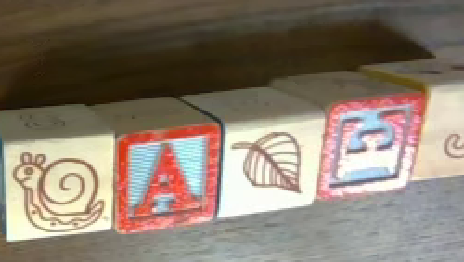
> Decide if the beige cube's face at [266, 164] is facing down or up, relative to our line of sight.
Down
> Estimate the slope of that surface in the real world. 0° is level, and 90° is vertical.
0 degrees
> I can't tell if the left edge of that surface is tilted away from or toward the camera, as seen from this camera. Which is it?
Toward the camera
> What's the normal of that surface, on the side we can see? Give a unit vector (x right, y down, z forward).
[0.48, 0.29, -0.83]
